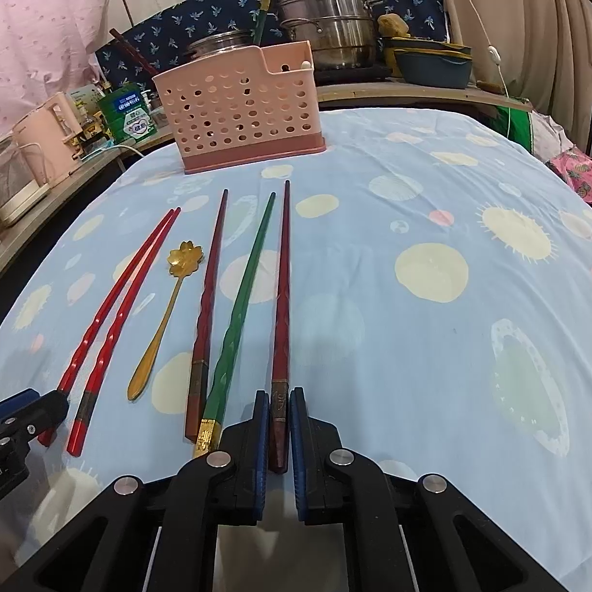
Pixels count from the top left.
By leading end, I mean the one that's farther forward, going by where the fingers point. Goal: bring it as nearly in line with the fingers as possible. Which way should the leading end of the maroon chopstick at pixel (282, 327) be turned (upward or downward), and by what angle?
Turn it down by 37 degrees.
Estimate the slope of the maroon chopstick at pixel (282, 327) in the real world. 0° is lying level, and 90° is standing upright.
0 degrees.
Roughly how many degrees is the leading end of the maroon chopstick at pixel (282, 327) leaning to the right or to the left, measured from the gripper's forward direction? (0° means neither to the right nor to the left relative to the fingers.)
Right by 2 degrees.
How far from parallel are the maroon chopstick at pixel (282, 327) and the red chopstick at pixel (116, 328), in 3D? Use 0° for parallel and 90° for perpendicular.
1 degree.
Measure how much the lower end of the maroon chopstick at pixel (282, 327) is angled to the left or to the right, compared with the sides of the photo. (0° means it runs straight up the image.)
Left by 2 degrees.
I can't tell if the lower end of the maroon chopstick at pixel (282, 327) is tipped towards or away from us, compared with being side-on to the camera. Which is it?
Towards.
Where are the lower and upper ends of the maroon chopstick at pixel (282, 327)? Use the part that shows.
(276, 473) and (287, 180)
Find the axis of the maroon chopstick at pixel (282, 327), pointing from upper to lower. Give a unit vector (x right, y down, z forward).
[0.00, 0.72, -0.70]
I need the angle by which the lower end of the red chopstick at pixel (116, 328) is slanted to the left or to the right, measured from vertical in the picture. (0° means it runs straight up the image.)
Left by 23 degrees.
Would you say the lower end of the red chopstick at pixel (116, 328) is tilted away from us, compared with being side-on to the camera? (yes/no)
No.
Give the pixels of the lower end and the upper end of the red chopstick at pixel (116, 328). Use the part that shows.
(72, 455) and (179, 208)
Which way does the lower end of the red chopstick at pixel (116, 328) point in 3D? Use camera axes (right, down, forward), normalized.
[-0.01, 0.71, -0.70]
